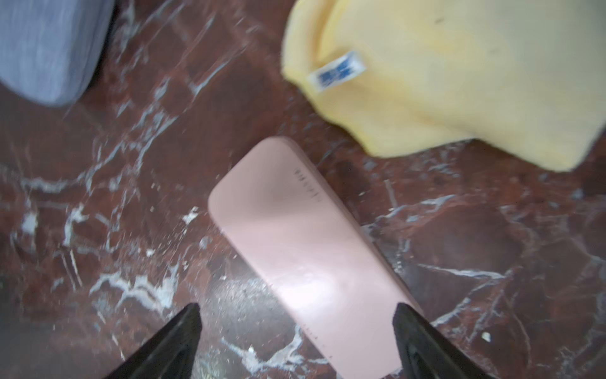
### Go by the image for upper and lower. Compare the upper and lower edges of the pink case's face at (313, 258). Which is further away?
Lower

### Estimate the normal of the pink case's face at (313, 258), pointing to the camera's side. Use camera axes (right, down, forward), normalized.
[-0.09, 0.17, -0.98]

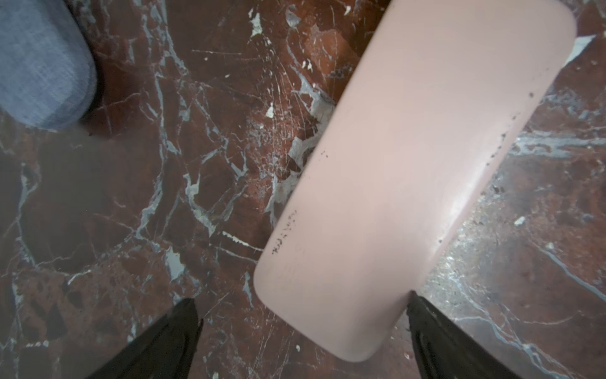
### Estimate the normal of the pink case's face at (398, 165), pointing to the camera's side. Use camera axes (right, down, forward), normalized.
[-0.20, 0.03, -0.98]

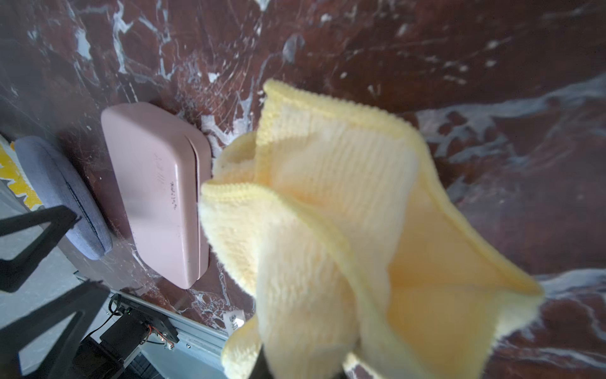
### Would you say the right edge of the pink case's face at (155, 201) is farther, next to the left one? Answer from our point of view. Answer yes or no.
No

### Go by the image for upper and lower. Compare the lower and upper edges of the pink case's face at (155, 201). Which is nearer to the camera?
Upper

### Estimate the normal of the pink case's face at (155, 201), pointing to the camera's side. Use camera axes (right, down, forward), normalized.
[-0.37, 0.46, -0.81]

